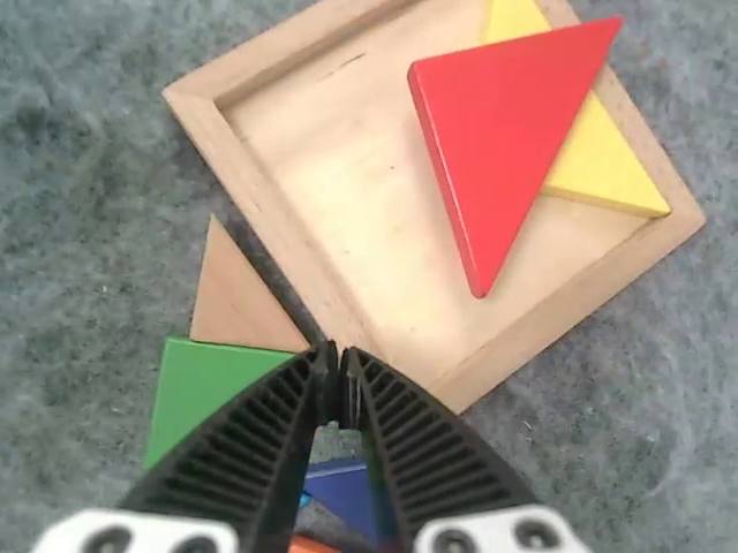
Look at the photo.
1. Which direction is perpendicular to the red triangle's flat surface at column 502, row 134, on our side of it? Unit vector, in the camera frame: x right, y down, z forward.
x=0.19, y=-0.07, z=-0.98
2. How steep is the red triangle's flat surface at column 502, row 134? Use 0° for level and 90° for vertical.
1°
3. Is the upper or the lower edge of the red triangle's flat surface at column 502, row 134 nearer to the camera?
Lower
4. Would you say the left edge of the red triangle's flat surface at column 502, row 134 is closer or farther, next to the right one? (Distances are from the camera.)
Closer
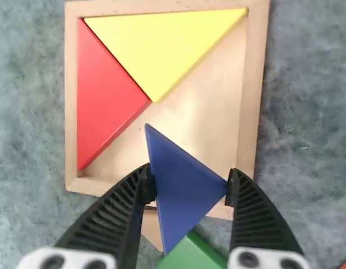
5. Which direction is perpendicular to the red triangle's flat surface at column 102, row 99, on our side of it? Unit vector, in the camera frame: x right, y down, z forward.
x=-0.37, y=0.13, z=-0.92
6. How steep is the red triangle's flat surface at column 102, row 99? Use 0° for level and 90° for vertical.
0°
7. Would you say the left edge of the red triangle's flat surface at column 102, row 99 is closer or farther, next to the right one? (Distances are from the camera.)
Farther
